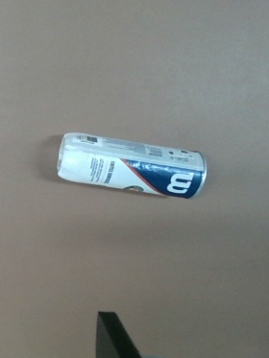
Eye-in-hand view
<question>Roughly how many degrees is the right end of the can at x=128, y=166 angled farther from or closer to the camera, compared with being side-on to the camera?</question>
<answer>17 deg farther</answer>
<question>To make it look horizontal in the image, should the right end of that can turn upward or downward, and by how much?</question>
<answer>turn it 9 deg up</answer>
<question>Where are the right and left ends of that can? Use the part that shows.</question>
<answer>x=205, y=178 and x=58, y=155</answer>
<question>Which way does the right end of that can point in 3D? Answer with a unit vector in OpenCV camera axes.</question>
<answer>(0.94, 0.16, 0.30)</answer>
